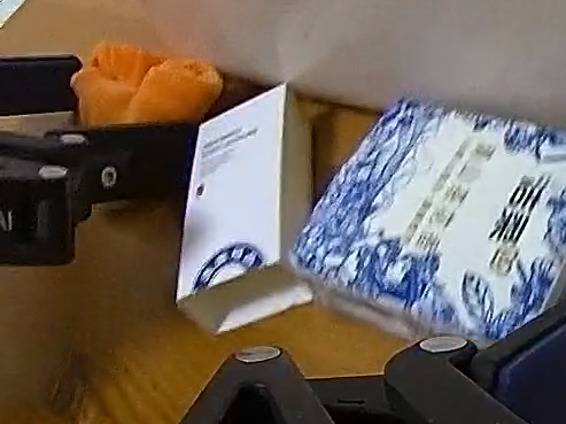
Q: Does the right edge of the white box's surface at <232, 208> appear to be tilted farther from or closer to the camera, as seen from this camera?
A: Closer
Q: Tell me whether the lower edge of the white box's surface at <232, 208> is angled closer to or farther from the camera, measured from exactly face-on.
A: Closer
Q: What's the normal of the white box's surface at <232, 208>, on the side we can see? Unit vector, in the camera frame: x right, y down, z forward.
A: (-0.52, -0.60, -0.61)
